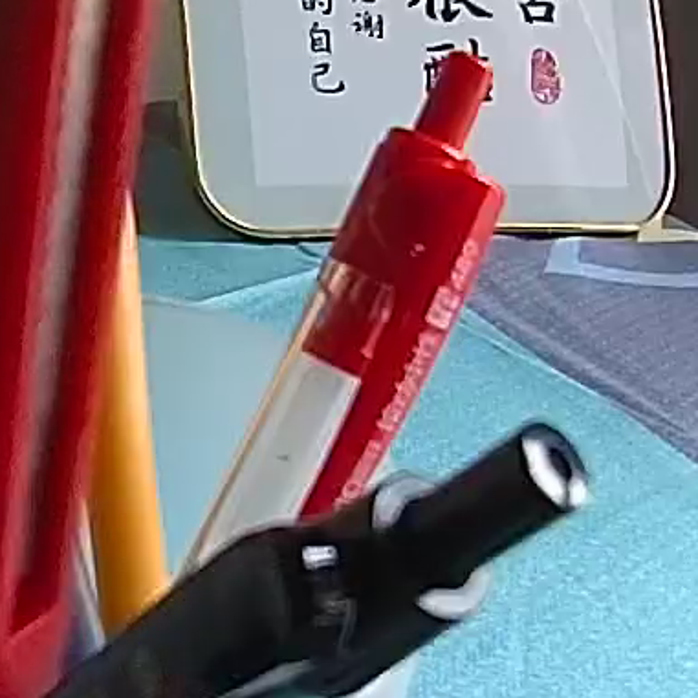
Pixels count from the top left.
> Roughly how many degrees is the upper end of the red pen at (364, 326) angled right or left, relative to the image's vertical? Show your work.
Ends: upper (485, 58); lower (233, 591)
Result: Right by 25°
